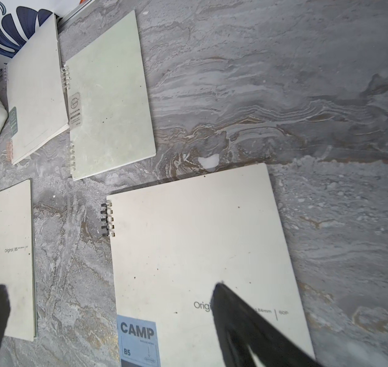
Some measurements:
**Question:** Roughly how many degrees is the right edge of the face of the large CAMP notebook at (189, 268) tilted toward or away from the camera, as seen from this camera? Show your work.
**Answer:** Normal (right, down, forward): x=-0.24, y=-0.12, z=-0.96
Result: 16 degrees toward the camera

